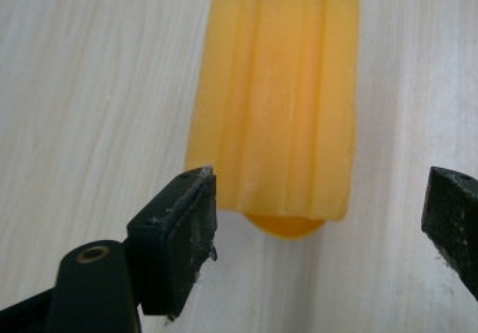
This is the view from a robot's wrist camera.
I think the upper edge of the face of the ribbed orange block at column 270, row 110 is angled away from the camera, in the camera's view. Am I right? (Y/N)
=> Y
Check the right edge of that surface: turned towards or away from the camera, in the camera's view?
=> towards
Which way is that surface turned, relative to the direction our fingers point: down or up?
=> up
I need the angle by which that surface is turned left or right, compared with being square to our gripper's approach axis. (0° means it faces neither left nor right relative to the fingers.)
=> 6 deg left
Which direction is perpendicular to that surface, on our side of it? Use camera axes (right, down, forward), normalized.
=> (-0.27, -0.20, -0.94)
